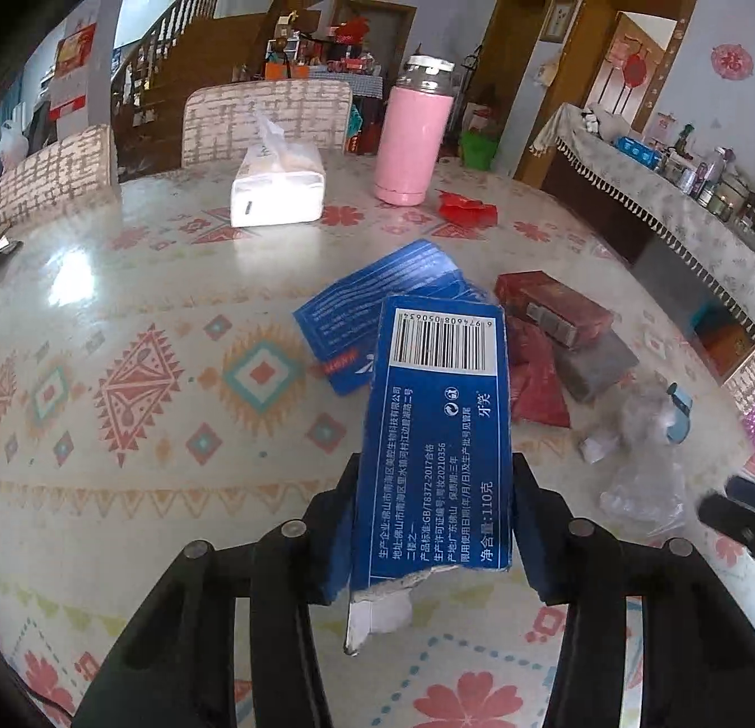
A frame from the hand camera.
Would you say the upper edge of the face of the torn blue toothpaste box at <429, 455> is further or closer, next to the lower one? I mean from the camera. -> further
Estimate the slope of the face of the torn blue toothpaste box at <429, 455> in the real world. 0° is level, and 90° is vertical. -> 14°
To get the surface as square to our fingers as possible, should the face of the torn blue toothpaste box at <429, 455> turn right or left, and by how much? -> turn it 6° left
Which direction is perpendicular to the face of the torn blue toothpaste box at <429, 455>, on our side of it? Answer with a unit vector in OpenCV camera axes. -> (-0.06, -0.50, -0.86)
